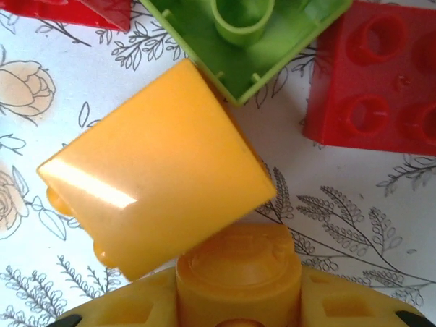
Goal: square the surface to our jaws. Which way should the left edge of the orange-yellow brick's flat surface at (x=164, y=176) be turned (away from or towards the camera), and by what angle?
0°

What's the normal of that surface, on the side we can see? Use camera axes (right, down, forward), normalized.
(-0.04, 0.18, -0.98)

